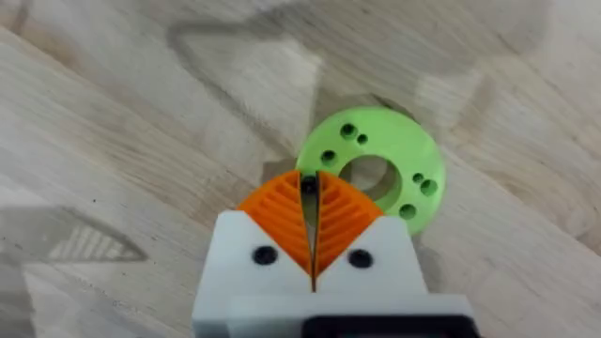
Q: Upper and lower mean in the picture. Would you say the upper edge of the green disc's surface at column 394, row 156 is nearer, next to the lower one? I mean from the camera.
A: yes
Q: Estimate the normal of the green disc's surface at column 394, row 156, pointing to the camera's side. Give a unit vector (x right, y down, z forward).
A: (-0.05, 0.29, -0.95)
